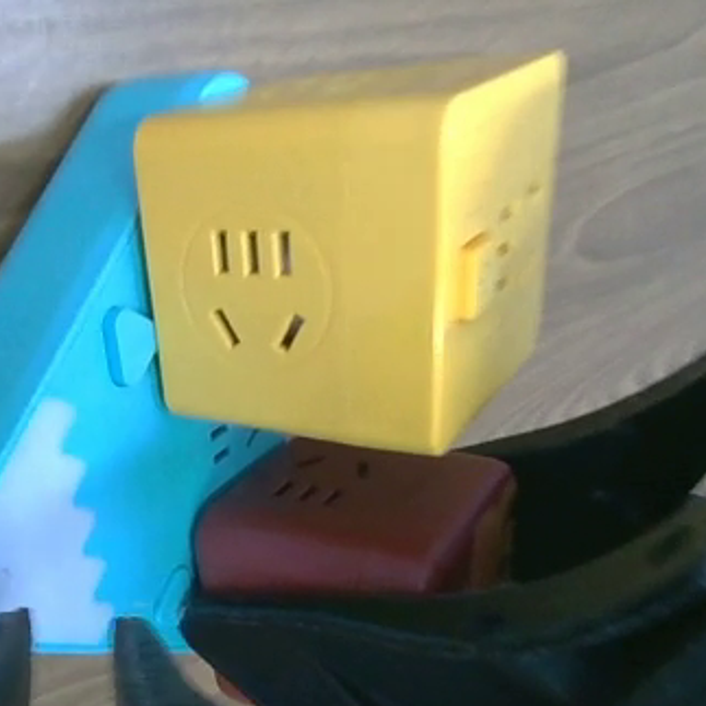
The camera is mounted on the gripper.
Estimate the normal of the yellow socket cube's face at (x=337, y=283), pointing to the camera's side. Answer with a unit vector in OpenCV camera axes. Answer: (-0.43, 0.33, -0.84)
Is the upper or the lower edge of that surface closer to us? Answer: the upper edge
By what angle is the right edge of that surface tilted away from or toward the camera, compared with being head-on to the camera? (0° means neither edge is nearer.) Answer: toward the camera by 28 degrees
